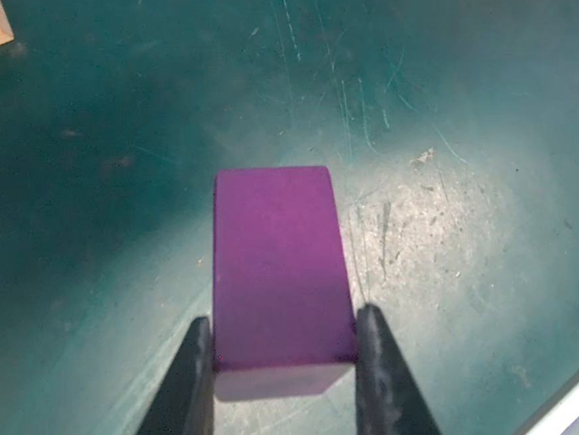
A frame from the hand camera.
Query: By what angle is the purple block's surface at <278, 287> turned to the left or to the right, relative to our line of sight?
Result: 4 deg right
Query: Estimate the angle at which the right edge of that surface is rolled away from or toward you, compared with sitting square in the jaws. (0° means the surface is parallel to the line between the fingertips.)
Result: 4 deg away
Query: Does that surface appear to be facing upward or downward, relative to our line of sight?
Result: up
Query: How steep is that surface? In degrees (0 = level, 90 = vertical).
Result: 34 deg
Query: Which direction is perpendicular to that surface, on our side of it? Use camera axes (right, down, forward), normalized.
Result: [0.09, -0.39, -0.92]
